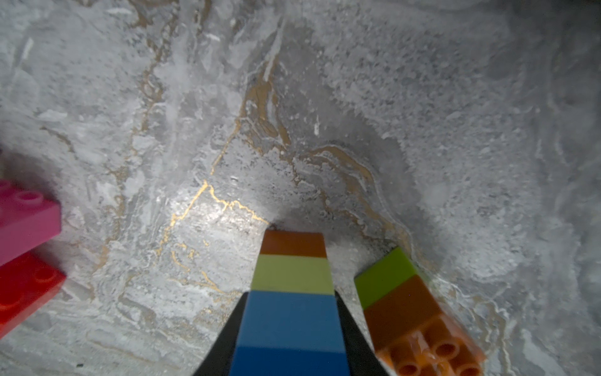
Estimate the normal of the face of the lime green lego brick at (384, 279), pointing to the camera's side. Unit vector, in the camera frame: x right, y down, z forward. [-0.62, -0.48, -0.62]
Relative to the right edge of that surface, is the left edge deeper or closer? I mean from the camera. Deeper.
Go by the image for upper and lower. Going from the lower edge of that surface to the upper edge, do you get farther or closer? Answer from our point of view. Farther.
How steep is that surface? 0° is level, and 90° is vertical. 67 degrees.
